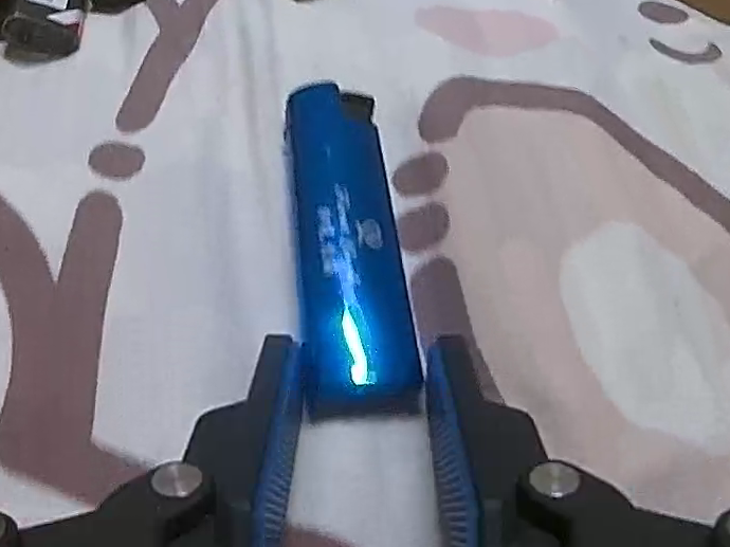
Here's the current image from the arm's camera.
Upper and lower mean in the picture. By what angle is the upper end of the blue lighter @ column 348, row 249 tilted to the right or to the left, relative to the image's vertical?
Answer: Left by 8 degrees
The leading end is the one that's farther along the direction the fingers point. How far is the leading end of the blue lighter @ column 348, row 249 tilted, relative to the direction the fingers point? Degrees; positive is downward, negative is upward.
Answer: -35
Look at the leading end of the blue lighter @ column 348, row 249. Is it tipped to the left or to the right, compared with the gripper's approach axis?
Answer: Left
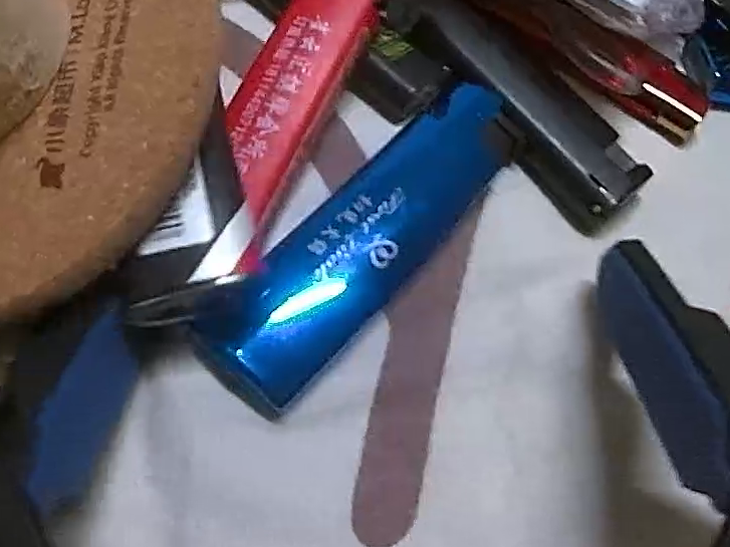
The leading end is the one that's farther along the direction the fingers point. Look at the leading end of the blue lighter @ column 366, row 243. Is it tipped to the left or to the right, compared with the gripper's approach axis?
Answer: Right
